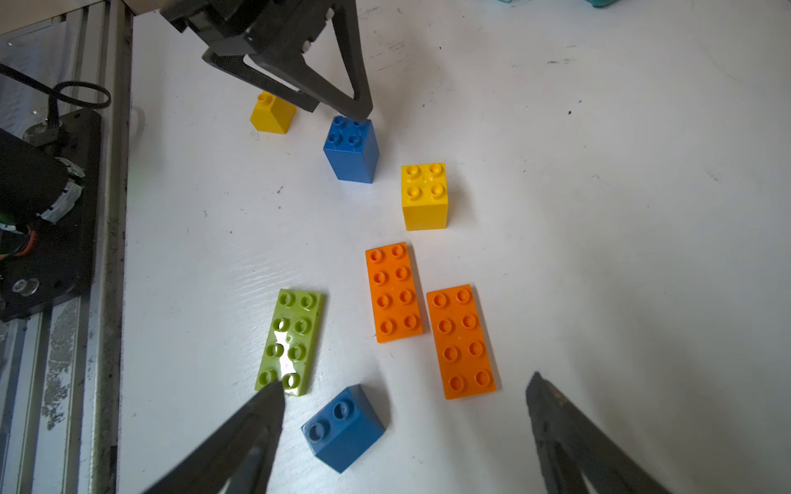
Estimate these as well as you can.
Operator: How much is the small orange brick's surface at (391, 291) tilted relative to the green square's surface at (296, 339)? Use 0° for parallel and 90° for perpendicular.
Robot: 3°.
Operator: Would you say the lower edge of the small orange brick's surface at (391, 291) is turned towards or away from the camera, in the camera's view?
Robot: Towards the camera.
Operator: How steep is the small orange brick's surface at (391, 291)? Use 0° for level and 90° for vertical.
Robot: 3°.
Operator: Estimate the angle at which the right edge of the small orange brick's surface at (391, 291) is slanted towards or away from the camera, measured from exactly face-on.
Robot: Towards the camera by 8°.
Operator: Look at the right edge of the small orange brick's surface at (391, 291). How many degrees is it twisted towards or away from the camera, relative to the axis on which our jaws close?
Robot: Towards the camera by 6°.
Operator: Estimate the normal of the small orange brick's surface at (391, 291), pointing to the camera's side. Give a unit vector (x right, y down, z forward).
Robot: (-0.12, -0.33, -0.94)
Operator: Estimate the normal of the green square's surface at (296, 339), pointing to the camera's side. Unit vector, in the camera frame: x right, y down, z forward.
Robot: (-0.07, -0.33, -0.94)
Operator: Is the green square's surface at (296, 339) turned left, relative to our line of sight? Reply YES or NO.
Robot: YES
